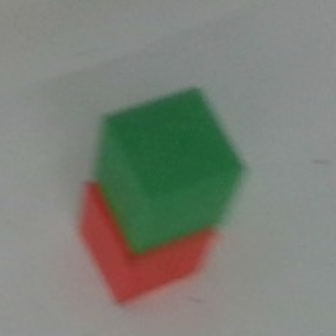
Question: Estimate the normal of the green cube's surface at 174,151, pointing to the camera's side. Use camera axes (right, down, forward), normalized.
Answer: x=0.18, y=-0.48, z=-0.86

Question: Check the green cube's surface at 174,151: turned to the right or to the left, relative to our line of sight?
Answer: To the right.

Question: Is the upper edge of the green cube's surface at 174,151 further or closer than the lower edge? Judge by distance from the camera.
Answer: Further.

